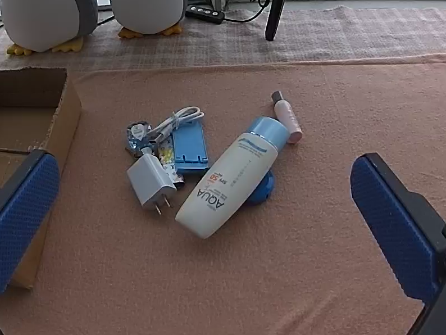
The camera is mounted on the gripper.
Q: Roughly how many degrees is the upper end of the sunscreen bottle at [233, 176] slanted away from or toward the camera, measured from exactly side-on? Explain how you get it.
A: Ends: upper [277, 120]; lower [187, 230]
Axis, lower to upper (right, down, forward): (0.59, -0.71, 0.38)
Result: 23 degrees away
